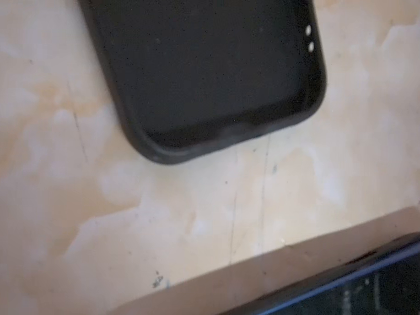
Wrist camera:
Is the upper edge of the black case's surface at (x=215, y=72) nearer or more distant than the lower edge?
More distant
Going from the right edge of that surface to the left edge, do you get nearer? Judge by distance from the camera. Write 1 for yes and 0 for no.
1
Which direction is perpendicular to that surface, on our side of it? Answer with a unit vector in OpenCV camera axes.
[0.44, -0.24, -0.86]
